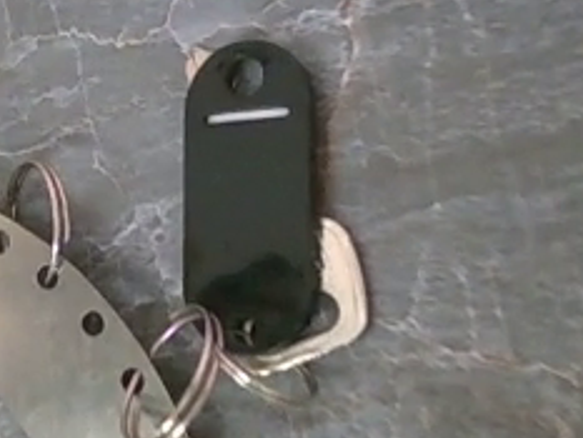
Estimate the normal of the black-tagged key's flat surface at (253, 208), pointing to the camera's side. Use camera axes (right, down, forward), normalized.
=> (-0.41, -0.08, -0.91)
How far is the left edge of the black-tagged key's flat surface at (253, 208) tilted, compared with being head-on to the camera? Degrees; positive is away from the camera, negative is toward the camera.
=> 26
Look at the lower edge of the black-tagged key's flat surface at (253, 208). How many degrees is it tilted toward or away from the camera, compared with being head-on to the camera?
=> 6 deg toward.
